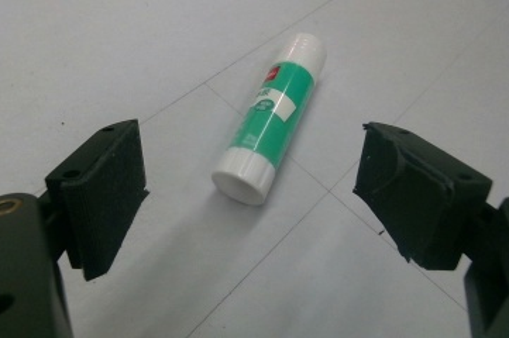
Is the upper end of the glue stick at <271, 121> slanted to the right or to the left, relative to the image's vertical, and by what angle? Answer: 26° to the right
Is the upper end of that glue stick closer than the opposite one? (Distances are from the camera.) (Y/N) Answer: N
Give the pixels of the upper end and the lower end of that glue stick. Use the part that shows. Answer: <313, 35> and <233, 199>
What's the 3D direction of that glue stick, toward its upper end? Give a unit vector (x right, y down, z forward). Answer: (0.39, -0.80, 0.45)
